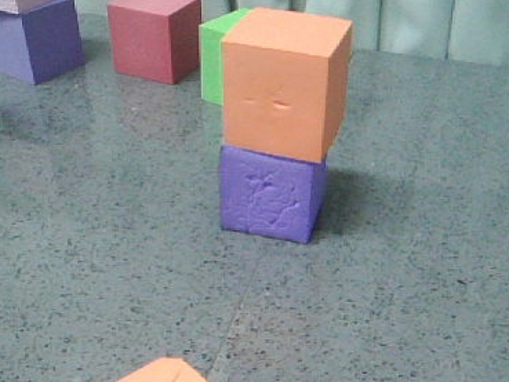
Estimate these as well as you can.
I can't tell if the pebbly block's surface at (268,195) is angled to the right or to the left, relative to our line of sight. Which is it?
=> left
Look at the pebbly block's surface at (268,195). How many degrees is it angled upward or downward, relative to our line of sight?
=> down by 31°
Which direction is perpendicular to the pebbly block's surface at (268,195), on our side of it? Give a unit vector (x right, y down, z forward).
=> x=-0.29, y=0.49, z=-0.82
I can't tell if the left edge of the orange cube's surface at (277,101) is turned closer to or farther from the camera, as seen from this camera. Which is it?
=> farther
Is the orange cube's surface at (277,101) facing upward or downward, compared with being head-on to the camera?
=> down
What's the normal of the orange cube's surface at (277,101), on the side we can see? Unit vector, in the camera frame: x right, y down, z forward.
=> x=-0.29, y=0.50, z=-0.81
